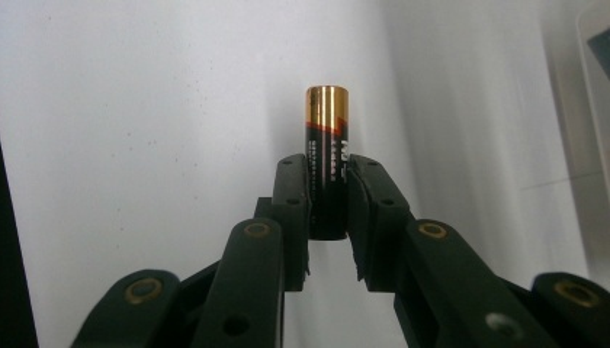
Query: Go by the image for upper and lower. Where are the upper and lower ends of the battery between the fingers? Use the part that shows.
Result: column 326, row 86 and column 328, row 239
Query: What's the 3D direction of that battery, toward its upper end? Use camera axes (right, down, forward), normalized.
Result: (-0.03, -0.98, -0.20)
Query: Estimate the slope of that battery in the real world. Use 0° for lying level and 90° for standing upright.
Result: 12 deg
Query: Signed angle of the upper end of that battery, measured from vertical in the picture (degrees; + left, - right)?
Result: 1
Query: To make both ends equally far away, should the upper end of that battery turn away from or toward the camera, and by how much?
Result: turn it away from the camera by 10 deg
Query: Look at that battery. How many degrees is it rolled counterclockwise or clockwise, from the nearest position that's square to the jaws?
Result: counterclockwise by 2 deg
